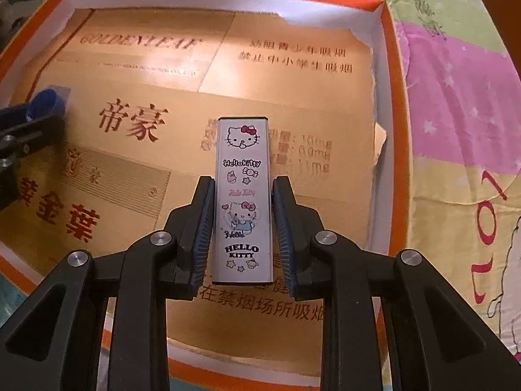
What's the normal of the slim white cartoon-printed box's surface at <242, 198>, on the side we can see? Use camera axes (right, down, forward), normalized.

[0.03, -0.21, -0.98]

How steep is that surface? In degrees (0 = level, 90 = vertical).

4°

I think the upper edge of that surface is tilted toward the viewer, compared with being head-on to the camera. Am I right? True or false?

false

